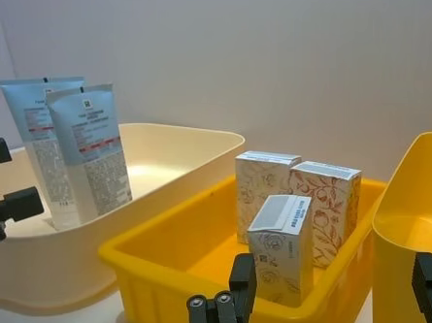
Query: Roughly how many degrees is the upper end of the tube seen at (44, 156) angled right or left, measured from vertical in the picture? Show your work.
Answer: Ends: upper (18, 78); lower (68, 228)
Result: 18° left
